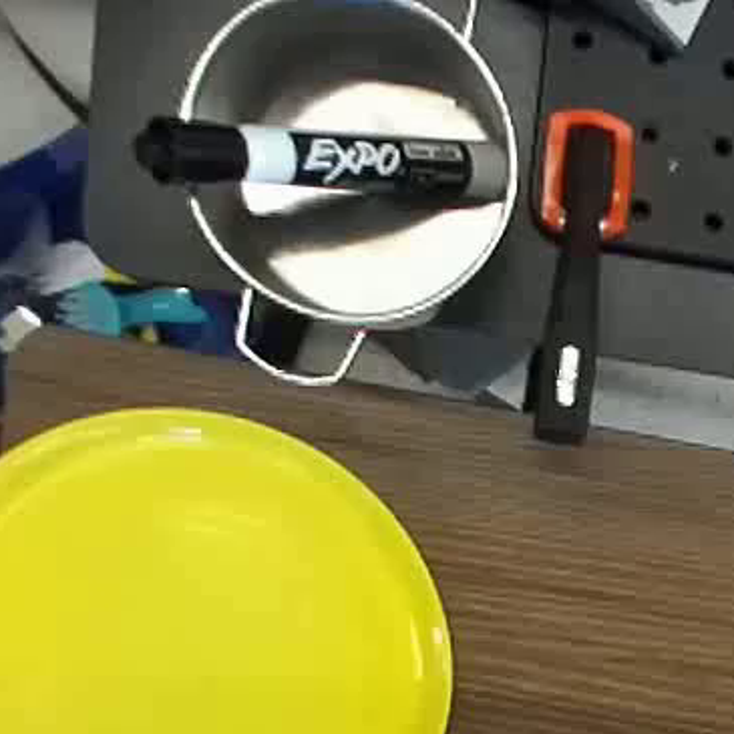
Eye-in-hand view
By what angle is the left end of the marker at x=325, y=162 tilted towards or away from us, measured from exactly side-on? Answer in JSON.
{"direction": "towards", "degrees": 13}
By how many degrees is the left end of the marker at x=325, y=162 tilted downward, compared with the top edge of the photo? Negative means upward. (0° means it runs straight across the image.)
-5
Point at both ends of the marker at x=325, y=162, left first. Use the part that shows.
x=136, y=146 and x=501, y=176
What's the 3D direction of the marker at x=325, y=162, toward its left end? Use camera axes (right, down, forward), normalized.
(-0.97, 0.03, -0.24)
